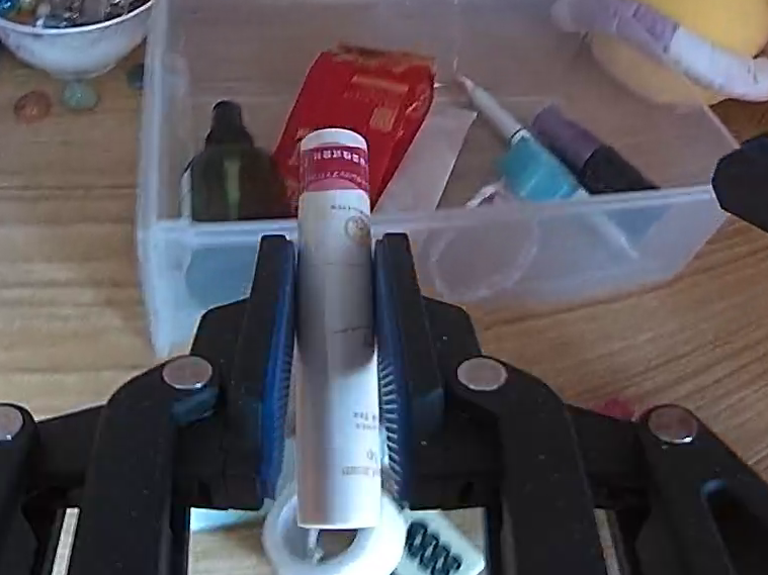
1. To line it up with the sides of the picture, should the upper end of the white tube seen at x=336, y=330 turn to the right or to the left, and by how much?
Turn it 2 deg to the right
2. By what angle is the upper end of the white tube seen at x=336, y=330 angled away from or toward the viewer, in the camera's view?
10 deg away from the viewer
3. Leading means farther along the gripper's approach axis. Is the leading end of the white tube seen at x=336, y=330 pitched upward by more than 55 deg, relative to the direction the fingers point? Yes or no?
No
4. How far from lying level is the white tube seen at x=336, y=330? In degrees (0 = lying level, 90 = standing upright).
19 deg
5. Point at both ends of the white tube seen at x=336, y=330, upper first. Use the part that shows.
x=330, y=128 and x=344, y=529
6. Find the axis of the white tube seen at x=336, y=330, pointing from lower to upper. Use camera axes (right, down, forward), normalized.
(-0.06, -0.97, 0.23)
